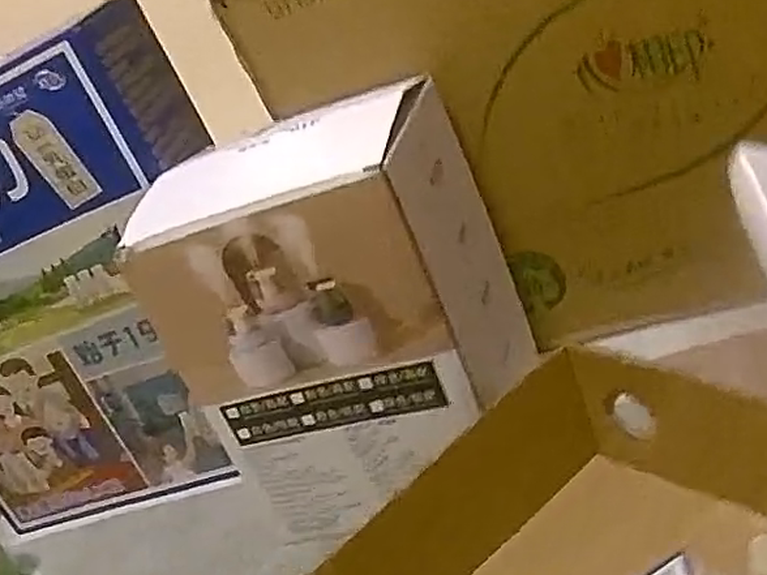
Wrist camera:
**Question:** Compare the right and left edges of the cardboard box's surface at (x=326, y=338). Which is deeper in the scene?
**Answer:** the left edge

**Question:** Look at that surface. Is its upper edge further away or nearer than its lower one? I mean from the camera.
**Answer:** nearer

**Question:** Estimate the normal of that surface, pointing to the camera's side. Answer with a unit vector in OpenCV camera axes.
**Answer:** [-0.18, 0.48, -0.86]

